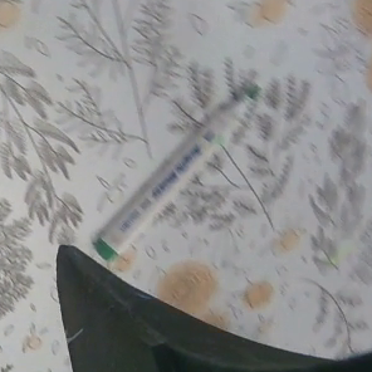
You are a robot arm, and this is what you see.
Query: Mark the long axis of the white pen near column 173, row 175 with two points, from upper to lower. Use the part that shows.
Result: column 256, row 85 and column 99, row 254
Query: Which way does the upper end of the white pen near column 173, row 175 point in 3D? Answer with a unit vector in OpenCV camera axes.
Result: x=0.63, y=-0.73, z=0.26
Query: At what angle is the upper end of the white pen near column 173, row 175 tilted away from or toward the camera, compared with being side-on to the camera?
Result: Away by 16 degrees.
